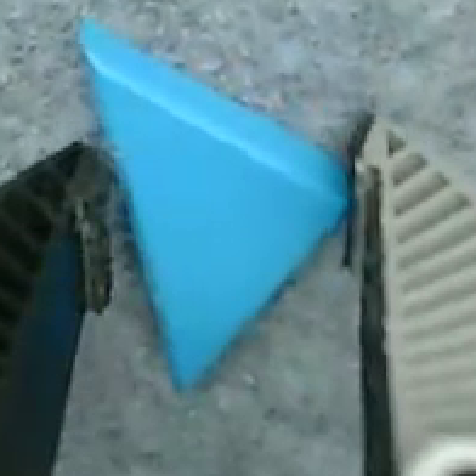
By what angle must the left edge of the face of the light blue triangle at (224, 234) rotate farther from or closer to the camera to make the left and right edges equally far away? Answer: Turn it 2° closer to the camera.
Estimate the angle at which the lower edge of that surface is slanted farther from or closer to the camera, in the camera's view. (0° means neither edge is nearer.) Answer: 34° farther.
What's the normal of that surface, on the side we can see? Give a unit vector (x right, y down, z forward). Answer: [-0.02, 0.56, -0.83]
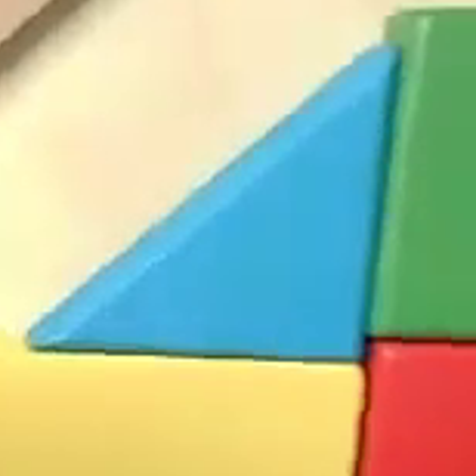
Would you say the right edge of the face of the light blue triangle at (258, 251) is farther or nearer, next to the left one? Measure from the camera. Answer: Farther.
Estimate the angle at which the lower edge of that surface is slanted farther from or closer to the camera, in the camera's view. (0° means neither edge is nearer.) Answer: 9° farther.
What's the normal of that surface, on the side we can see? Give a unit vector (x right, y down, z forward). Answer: [0.23, 0.15, -0.96]
